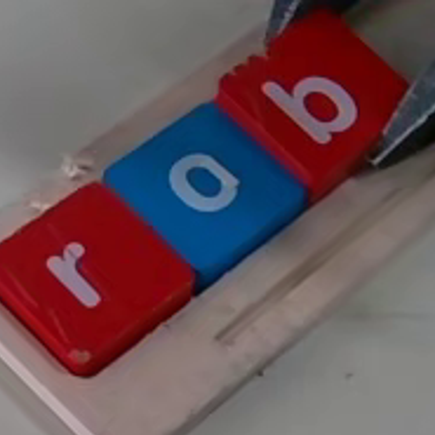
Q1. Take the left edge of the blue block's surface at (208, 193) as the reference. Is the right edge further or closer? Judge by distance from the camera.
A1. Further

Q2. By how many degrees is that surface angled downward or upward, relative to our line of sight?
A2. Up by 36 degrees

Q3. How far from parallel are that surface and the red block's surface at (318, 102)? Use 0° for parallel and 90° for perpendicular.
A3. 2 degrees

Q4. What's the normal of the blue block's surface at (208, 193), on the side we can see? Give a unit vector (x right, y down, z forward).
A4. [0.20, -0.57, -0.80]

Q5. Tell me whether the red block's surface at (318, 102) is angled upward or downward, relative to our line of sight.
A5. Up

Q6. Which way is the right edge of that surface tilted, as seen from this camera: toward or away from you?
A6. Away

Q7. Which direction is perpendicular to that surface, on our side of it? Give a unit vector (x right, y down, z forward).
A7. [0.22, -0.58, -0.78]

